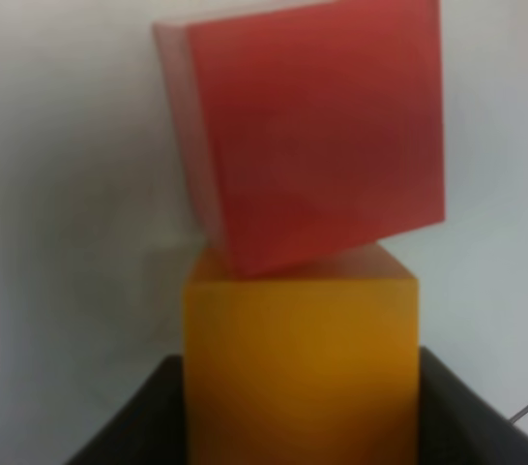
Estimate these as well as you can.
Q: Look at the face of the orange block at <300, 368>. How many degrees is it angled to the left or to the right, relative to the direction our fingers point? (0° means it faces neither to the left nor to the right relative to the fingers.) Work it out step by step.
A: Normal (right, down, forward): [0.02, 0.19, -0.98]
Fingers: [0.00, -0.38, 0.93]
Result: Right by 1°
